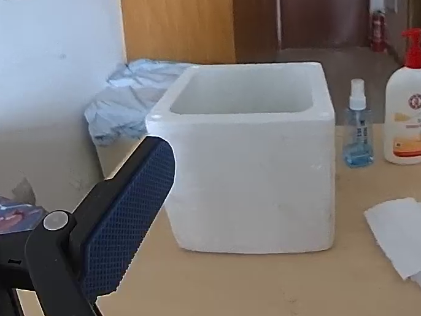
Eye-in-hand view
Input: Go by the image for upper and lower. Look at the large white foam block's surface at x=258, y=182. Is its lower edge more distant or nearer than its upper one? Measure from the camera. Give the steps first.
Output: Normal (right, down, forward): (-0.20, 0.50, -0.84)
Result: More distant.
